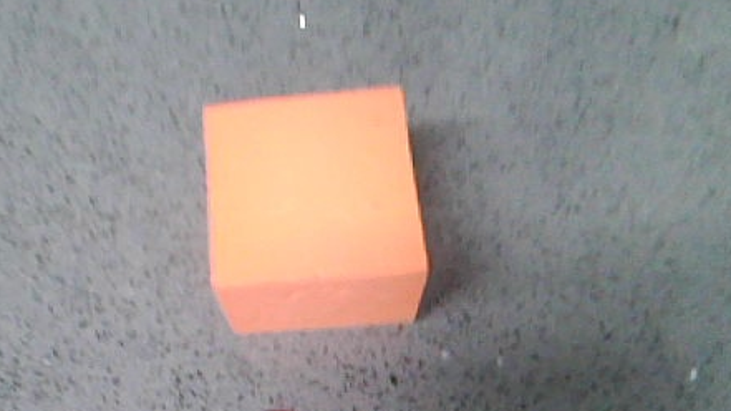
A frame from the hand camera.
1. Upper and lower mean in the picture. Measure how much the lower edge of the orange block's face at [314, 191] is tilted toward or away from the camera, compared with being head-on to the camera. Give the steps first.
Normal (right, down, forward): [0.03, -0.41, -0.91]
Result: toward the camera by 25 deg
